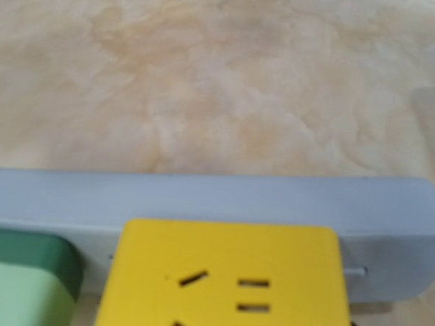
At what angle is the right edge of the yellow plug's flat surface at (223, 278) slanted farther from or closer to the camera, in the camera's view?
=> farther by 1 deg
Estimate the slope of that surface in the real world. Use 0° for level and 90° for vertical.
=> 19 deg
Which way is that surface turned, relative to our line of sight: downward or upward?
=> up
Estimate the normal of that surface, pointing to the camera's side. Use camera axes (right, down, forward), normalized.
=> x=0.00, y=-0.74, z=-0.68
